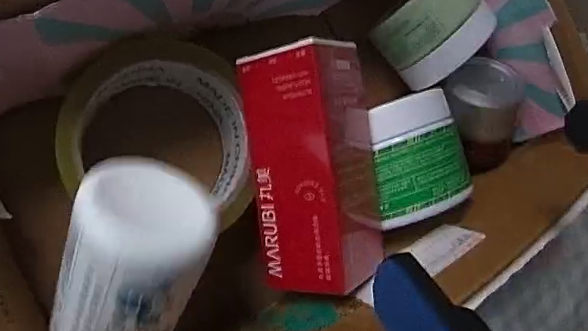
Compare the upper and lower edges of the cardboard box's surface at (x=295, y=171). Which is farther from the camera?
Lower.

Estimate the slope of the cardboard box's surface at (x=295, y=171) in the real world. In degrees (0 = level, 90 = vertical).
49°.

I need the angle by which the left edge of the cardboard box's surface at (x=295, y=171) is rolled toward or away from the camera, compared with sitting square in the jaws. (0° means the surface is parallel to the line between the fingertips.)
Away by 42°.

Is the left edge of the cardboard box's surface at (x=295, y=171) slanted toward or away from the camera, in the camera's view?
Away.

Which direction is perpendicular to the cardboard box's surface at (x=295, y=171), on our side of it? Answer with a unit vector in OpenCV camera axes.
x=-0.46, y=0.12, z=-0.88

